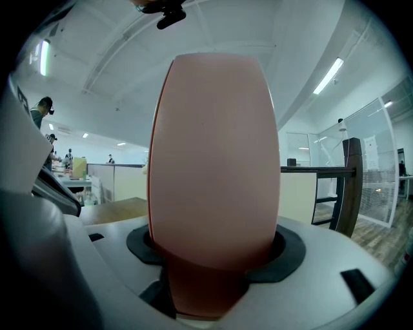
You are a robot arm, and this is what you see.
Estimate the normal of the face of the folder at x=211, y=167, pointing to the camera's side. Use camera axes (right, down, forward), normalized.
x=-0.04, y=-0.07, z=-1.00

